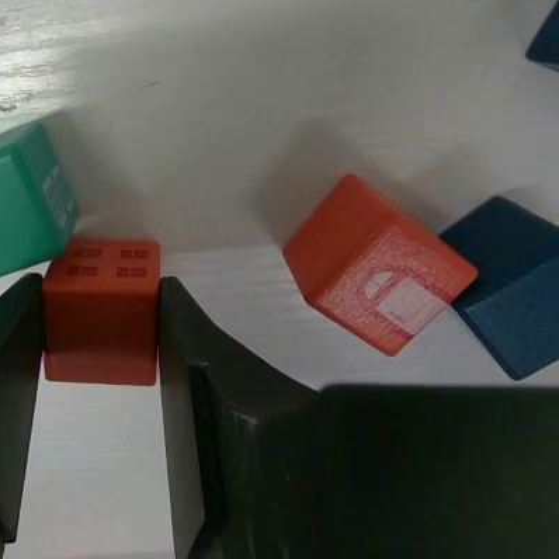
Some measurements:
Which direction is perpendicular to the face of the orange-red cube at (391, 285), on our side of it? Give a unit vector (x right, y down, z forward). [0.19, 0.44, -0.88]
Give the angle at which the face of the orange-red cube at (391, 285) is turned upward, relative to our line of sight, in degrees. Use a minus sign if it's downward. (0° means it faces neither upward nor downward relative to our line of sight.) -28
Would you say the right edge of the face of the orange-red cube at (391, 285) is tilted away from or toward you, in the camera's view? away from me
